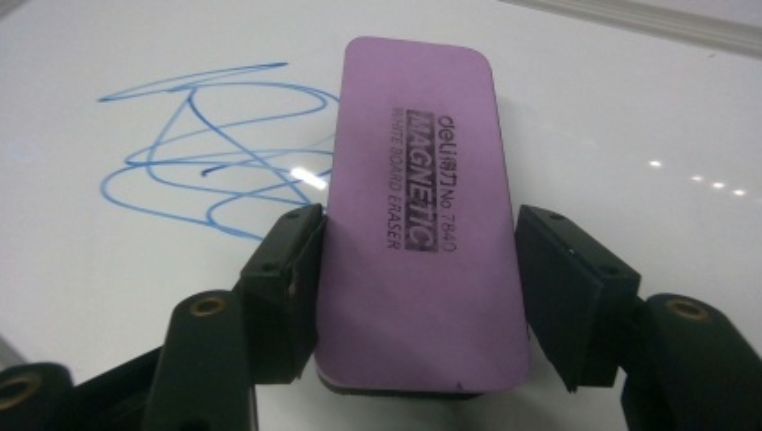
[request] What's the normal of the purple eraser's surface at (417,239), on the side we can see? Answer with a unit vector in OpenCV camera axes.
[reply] x=0.04, y=-0.41, z=-0.91
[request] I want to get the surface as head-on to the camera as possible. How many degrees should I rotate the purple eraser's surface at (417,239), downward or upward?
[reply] Turn it 21° downward.
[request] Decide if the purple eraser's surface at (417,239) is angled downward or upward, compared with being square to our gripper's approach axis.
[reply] Upward.
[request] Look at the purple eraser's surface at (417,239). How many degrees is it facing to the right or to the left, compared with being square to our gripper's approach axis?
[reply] 3° to the right.
